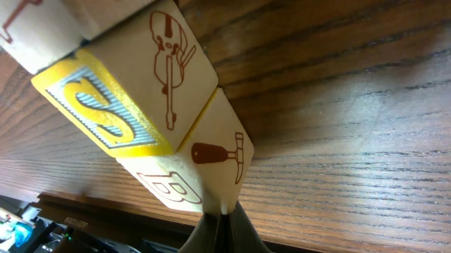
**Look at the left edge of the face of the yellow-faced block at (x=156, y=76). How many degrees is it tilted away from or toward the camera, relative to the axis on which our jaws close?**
toward by 54 deg

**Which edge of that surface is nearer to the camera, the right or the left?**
left

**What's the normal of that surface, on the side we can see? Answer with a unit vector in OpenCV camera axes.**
(0.82, -0.06, -0.58)

